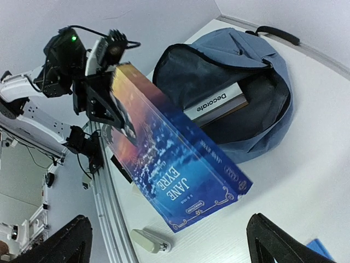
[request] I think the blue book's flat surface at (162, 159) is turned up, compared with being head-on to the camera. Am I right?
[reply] No
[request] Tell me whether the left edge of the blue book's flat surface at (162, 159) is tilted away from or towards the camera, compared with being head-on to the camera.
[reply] Away from the camera
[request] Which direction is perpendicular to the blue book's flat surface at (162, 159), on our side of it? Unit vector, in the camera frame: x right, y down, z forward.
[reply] (-0.61, 0.31, -0.73)
